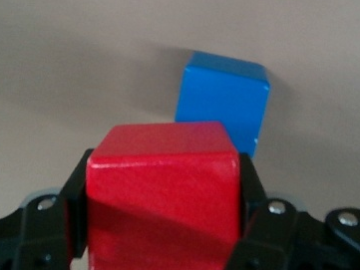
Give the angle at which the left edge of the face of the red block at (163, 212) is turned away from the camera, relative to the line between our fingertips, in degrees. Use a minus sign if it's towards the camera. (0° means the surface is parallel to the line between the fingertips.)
-2
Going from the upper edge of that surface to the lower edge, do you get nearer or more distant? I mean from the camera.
More distant.
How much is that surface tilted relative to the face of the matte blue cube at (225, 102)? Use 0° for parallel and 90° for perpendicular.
10 degrees.
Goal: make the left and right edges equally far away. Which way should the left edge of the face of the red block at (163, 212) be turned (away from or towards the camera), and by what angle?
Turn it 3 degrees towards the camera.
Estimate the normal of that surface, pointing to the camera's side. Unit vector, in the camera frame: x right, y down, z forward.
(-0.01, 0.30, -0.95)
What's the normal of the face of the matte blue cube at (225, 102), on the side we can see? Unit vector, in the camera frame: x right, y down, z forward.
(-0.14, 0.40, -0.91)
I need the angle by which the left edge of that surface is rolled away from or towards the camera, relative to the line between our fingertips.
6 degrees away.
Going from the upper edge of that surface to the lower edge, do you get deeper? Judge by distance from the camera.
Yes.
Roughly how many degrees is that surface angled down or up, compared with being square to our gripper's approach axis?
2 degrees down.
